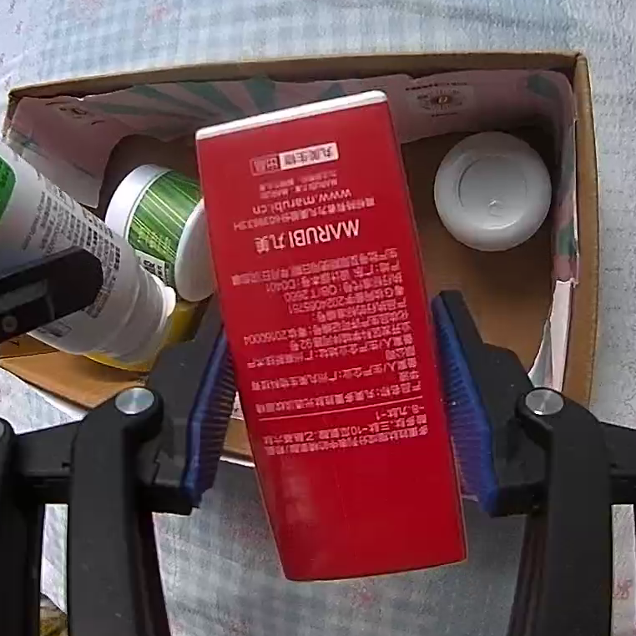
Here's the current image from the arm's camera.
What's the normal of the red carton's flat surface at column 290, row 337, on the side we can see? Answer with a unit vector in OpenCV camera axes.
(-0.19, 0.12, -0.97)
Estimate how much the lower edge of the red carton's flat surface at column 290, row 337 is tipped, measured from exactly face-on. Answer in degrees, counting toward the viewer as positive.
-9
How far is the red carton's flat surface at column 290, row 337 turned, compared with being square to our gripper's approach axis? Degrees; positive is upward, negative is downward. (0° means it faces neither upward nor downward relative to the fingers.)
24
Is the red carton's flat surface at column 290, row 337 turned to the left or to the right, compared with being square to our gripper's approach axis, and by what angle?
to the left by 10°
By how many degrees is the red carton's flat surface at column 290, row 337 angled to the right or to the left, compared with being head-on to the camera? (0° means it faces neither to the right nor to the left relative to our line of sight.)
to the left by 14°
